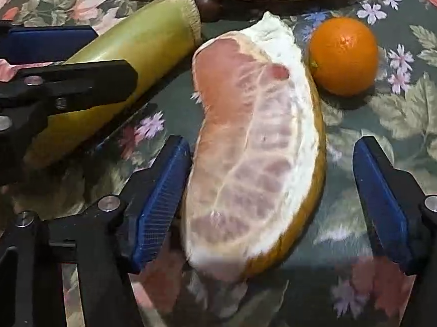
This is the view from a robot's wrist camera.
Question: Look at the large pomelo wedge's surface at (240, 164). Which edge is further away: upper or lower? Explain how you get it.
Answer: Normal (right, down, forward): x=-0.41, y=-0.35, z=-0.84
Result: the upper edge

